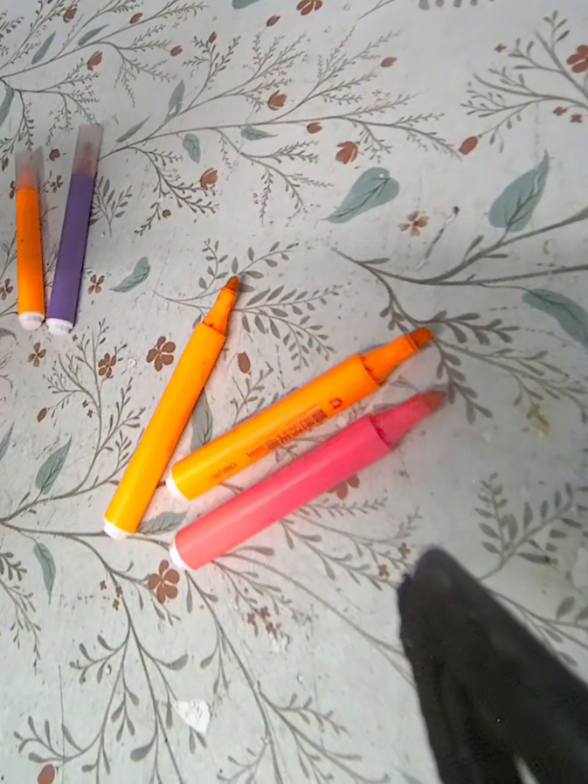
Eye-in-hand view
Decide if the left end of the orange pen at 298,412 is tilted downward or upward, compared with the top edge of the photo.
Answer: Down.
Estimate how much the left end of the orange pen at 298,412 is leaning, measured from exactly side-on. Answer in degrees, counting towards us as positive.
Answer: -15
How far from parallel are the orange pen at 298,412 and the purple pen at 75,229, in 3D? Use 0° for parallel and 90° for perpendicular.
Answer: 65 deg.
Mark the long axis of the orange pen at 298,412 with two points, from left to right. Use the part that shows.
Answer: 170,490 and 431,332
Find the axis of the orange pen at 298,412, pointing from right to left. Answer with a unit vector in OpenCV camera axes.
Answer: [-0.84, 0.50, 0.23]
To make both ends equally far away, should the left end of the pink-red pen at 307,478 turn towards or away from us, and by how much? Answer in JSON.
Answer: {"turn": "towards", "degrees": 17}
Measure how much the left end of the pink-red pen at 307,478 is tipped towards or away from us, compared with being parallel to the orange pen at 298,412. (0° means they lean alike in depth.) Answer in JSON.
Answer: {"direction": "none", "degrees": 0}
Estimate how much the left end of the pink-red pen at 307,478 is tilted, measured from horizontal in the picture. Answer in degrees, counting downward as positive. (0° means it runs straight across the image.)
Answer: 32
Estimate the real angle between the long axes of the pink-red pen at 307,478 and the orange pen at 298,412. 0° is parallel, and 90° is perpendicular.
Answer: 2 deg.
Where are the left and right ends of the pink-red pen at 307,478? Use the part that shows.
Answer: 173,561 and 443,393
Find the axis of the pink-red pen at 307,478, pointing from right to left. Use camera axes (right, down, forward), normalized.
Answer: [-0.82, 0.53, 0.23]
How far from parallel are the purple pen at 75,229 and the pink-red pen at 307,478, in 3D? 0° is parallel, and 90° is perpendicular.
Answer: 63 deg.
